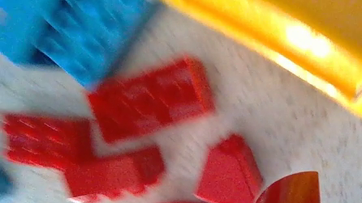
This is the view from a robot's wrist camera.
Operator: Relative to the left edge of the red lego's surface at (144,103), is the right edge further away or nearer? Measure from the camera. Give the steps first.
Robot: Normal (right, down, forward): [-0.38, 0.07, -0.92]
Result: Nearer
